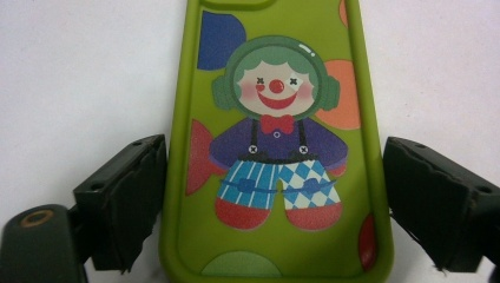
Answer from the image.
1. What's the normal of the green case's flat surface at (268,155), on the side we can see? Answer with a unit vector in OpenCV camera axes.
[0.02, -0.30, -0.95]
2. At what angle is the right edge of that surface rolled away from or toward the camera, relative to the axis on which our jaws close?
away from the camera by 1 degree
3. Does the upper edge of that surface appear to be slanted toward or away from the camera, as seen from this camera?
away from the camera
